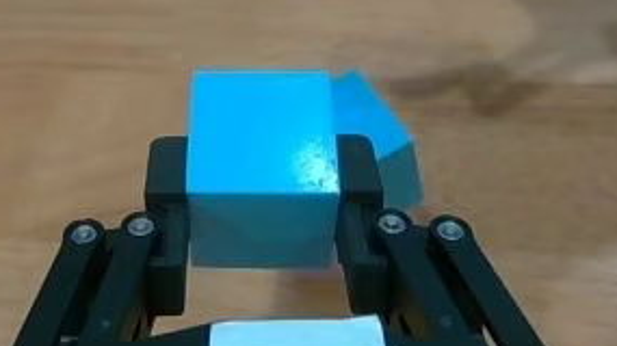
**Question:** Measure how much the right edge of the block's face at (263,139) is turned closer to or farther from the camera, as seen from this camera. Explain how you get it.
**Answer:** Normal (right, down, forward): x=0.04, y=-0.55, z=-0.84
Result: 0°.

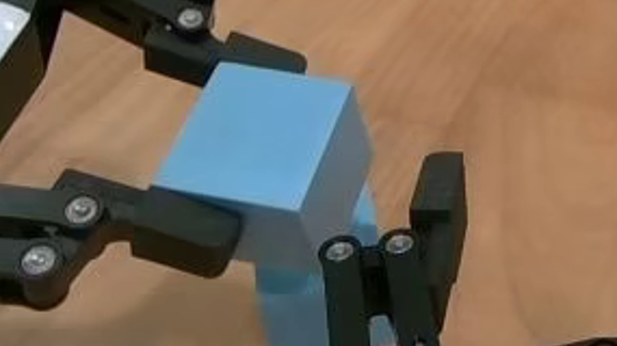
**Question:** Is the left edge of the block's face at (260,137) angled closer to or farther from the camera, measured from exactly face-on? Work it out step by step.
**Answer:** Normal (right, down, forward): x=-0.22, y=-0.48, z=-0.85
Result: Farther.

